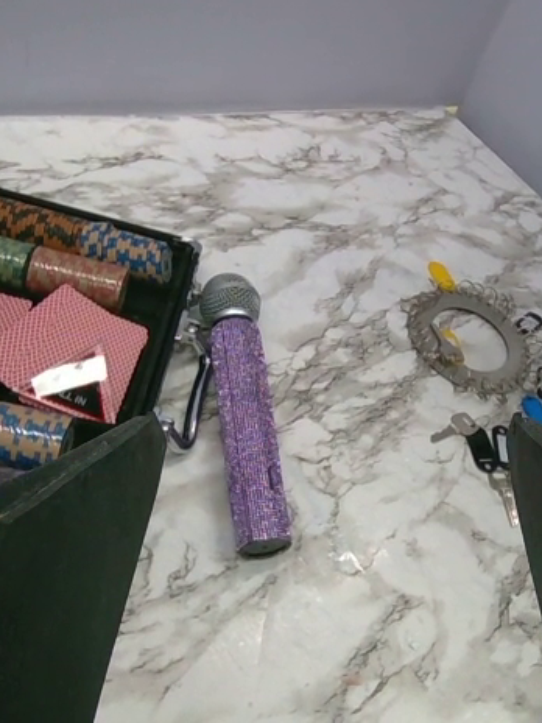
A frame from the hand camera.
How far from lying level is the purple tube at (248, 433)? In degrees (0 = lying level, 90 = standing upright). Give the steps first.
Ends: lower (268, 554); upper (230, 317)
Axis, upper to lower (right, down, forward): (0.16, 0.80, -0.58)
Up: (0.23, -0.62, -0.75)
Result: 2 degrees.

